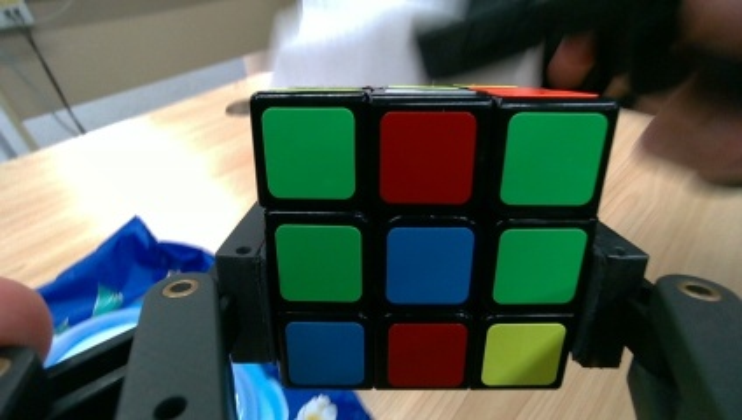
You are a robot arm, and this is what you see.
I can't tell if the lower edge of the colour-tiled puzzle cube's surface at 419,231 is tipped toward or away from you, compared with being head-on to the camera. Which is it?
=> away from me
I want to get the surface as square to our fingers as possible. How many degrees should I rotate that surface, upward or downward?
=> turn it 1 deg upward
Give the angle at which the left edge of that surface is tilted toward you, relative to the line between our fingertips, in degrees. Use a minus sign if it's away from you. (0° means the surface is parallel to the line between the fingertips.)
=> -3
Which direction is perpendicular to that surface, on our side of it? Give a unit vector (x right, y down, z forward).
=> x=-0.05, y=0.32, z=-0.94
